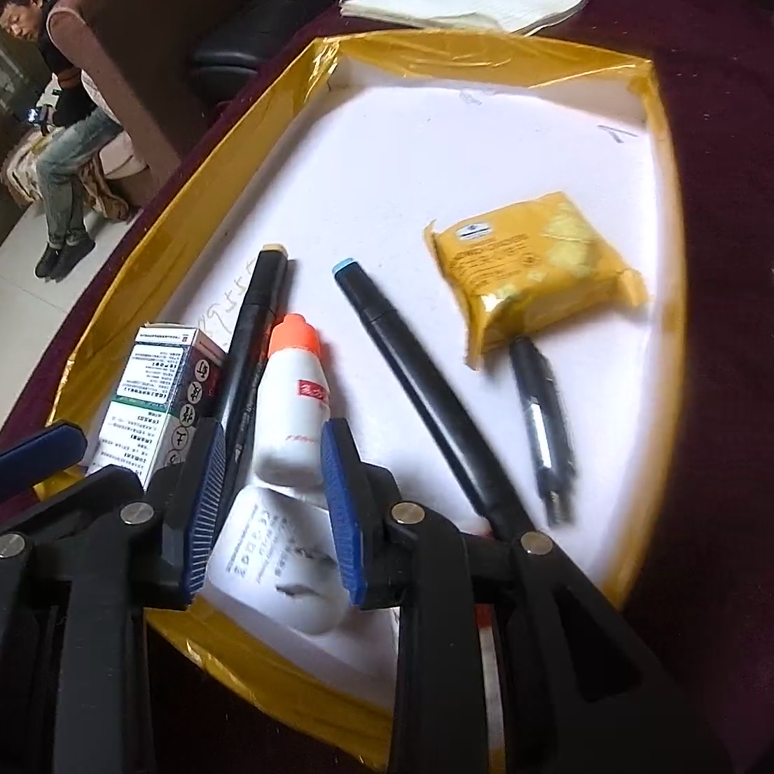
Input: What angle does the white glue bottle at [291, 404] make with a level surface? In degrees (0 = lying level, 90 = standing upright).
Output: 14 degrees.
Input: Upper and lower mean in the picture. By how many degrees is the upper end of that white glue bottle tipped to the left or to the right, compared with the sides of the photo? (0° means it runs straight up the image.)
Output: 2 degrees to the right.
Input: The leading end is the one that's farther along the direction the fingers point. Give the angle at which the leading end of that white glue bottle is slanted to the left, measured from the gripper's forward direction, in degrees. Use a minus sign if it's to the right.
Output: -4
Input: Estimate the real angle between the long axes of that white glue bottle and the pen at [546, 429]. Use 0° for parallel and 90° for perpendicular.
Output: 13 degrees.
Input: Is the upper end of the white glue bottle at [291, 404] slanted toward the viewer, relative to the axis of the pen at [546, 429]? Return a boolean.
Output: False
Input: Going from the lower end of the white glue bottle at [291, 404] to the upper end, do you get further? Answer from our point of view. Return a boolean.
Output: True
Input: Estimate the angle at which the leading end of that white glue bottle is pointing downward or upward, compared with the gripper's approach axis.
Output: 31 degrees upward.
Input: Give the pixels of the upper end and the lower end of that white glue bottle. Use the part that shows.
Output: [294, 314] and [287, 493]
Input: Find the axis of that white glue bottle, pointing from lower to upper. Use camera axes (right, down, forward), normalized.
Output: x=-0.11, y=-0.81, z=0.58
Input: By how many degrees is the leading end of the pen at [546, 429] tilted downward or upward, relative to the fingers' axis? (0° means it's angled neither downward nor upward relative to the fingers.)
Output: 44 degrees upward.
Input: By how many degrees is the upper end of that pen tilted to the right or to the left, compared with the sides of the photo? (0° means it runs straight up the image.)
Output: 12 degrees to the left.
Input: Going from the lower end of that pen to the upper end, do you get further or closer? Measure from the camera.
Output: Further.
